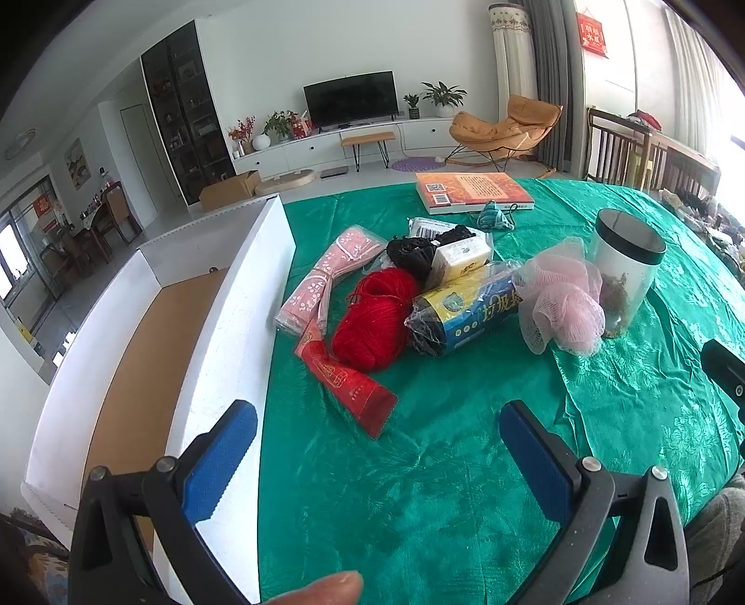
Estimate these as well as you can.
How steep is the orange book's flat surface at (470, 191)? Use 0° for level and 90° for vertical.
5 degrees.
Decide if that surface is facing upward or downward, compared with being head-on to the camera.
Up.
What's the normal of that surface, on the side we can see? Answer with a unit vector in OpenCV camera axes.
x=-0.15, y=-0.68, z=-0.72
